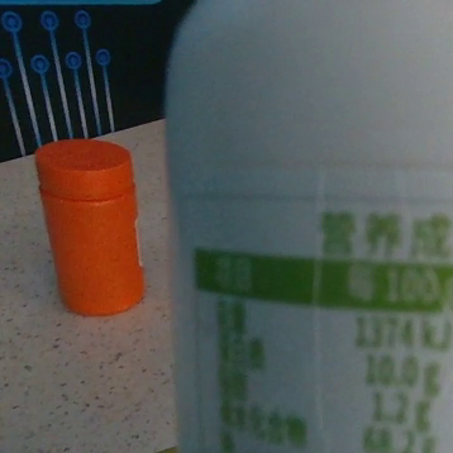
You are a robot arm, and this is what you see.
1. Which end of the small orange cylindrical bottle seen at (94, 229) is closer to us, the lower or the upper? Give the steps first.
Ends: lower (107, 314); upper (82, 139)
Axis, upper to lower (right, down, forward): x=-0.02, y=0.88, z=0.48
Result: the upper end
